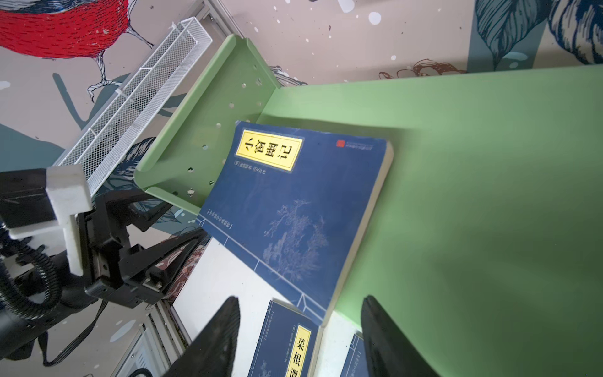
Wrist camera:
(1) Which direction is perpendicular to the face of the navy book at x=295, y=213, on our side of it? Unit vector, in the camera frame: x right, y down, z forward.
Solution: x=-0.50, y=-0.36, z=-0.79
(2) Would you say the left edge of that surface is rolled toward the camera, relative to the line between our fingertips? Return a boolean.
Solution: False
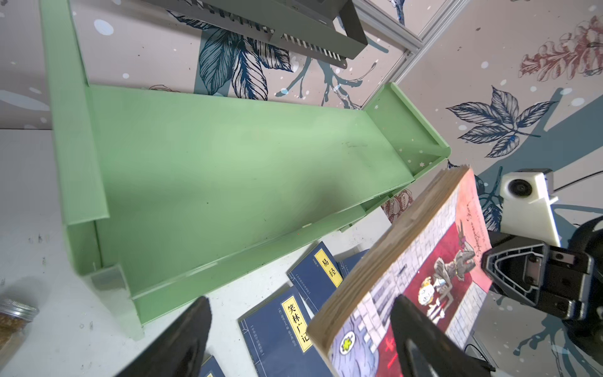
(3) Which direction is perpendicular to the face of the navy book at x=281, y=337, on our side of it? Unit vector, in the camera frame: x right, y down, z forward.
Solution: x=0.41, y=-0.54, z=-0.74
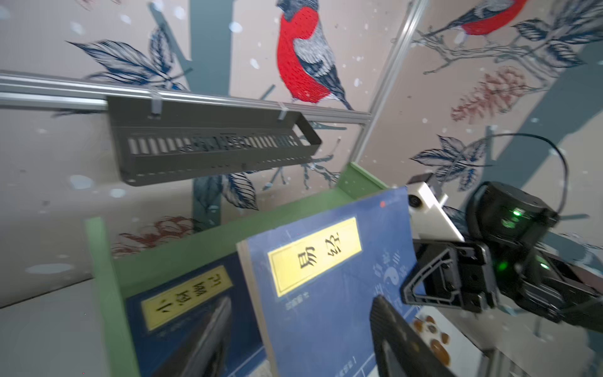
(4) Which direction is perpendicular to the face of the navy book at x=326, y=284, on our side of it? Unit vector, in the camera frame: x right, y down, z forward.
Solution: x=0.57, y=-0.09, z=-0.82
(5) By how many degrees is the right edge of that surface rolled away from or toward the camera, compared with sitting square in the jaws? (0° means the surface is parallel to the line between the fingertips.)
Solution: Away from the camera by 34 deg.
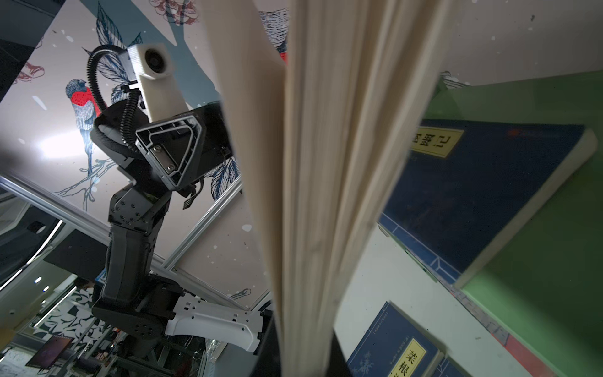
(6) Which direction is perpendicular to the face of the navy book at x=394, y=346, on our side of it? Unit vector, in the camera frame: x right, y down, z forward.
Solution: x=-0.72, y=-0.63, z=-0.28
